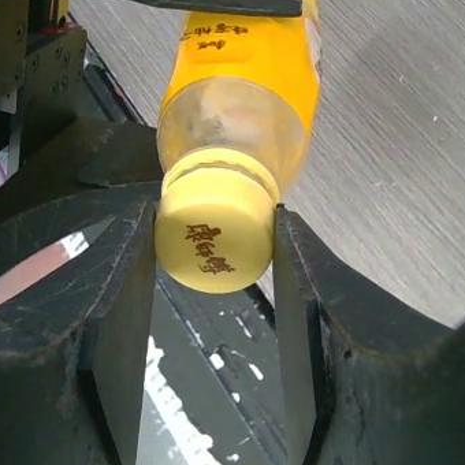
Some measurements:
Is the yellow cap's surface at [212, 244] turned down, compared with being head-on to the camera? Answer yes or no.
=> yes
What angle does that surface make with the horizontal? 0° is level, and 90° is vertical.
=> 45 degrees
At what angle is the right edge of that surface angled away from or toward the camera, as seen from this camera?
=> toward by 2 degrees
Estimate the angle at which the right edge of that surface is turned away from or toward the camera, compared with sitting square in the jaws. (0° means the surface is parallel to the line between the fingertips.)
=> 0 degrees
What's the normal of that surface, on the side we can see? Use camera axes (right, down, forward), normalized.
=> (0.00, 0.61, -0.79)
